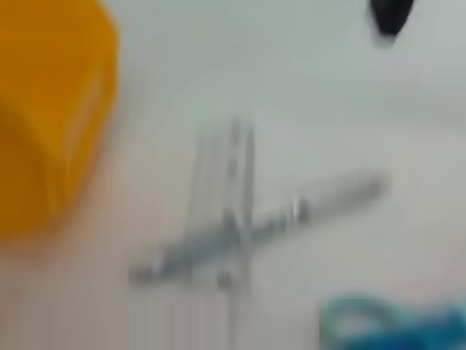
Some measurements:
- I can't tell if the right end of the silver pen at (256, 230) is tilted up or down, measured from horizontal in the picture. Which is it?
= Up.
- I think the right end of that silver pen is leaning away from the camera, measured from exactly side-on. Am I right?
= Yes.
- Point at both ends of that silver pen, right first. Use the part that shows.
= (386, 180) and (130, 278)
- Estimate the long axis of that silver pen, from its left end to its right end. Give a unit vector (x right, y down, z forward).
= [0.78, -0.28, 0.56]
